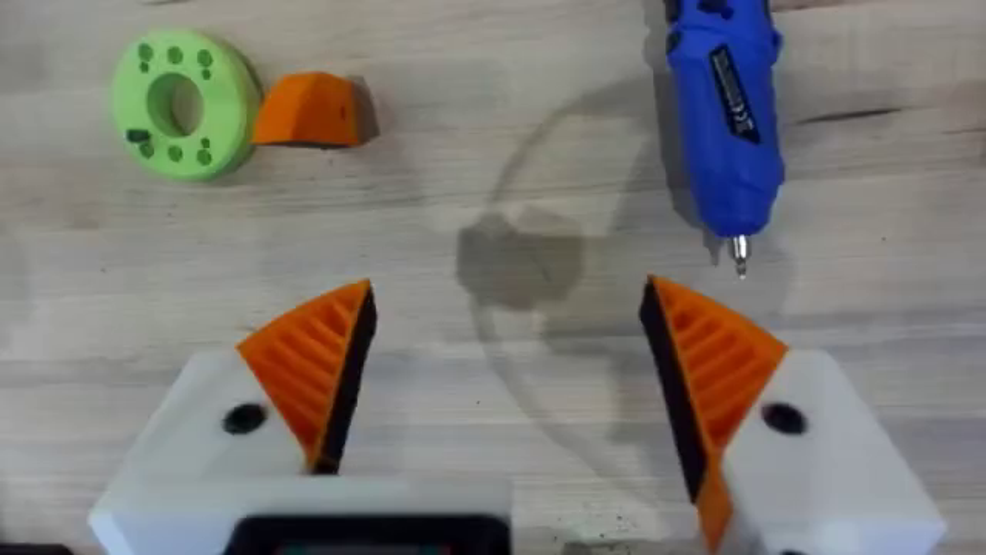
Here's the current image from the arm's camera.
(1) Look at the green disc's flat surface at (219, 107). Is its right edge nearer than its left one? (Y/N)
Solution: Y
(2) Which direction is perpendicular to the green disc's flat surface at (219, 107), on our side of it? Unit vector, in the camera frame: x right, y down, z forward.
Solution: x=-0.15, y=0.20, z=-0.97
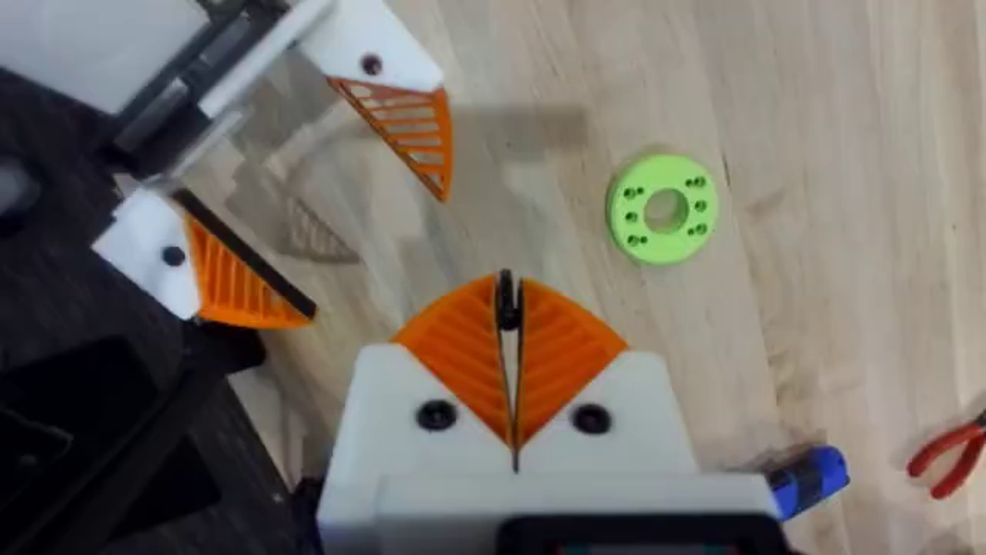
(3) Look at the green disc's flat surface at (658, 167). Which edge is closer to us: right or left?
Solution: left
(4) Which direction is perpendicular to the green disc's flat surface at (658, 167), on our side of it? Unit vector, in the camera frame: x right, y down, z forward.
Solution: x=0.10, y=0.28, z=-0.95
